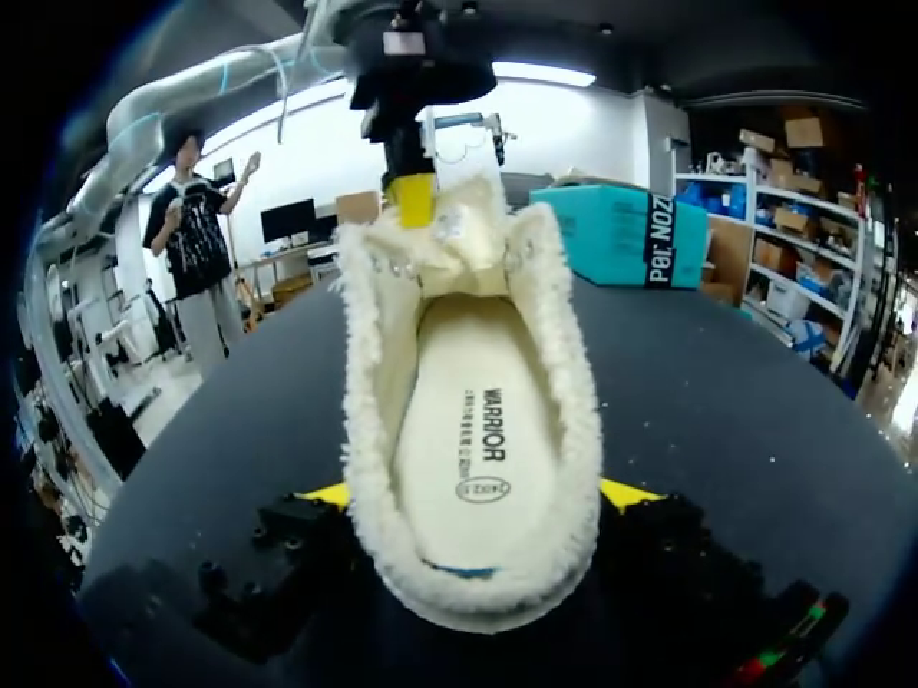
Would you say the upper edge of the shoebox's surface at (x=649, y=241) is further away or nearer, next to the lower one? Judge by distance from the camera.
nearer
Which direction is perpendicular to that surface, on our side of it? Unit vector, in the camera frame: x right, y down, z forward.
x=0.07, y=0.45, z=-0.89
